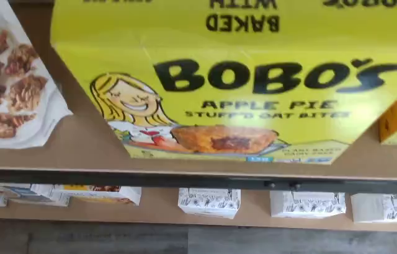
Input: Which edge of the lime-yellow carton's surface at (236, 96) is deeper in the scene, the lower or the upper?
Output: lower
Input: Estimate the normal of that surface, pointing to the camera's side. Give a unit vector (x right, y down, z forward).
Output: x=-0.05, y=0.92, z=-0.40
